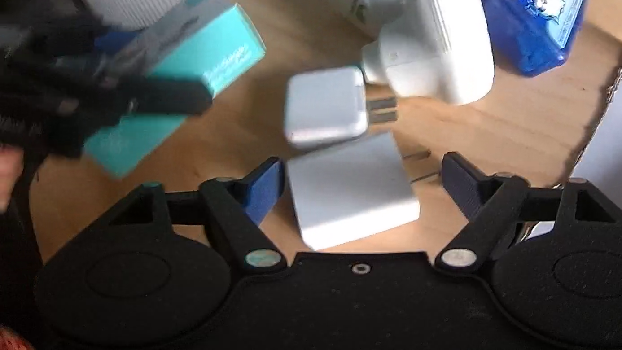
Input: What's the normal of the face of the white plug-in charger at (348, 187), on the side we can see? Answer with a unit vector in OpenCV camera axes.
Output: x=-0.27, y=-0.37, z=-0.89
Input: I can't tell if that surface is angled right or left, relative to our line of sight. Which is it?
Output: Left
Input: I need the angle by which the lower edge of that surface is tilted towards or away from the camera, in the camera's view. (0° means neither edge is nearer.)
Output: Towards by 20°
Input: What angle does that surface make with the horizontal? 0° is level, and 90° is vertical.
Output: 2°
